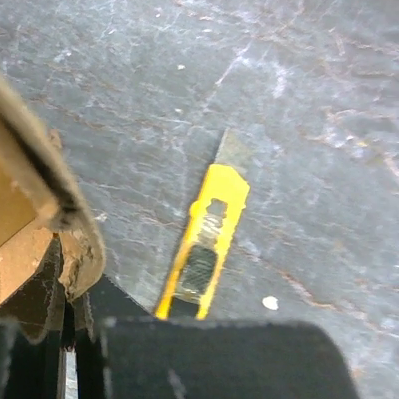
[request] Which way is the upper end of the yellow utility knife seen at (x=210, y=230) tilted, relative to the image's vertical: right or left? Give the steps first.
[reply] Ends: upper (x=242, y=133); lower (x=178, y=326)
Result: Right.
